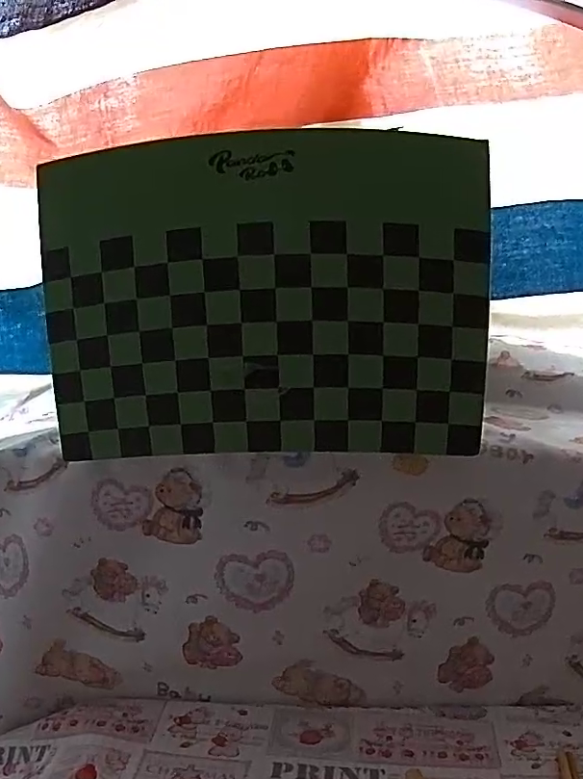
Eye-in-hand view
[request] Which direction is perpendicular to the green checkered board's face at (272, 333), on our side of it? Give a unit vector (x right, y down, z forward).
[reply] x=-0.04, y=0.17, z=-0.98
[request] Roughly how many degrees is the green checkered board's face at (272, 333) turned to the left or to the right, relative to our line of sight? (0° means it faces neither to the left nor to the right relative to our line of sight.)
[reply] 4° left
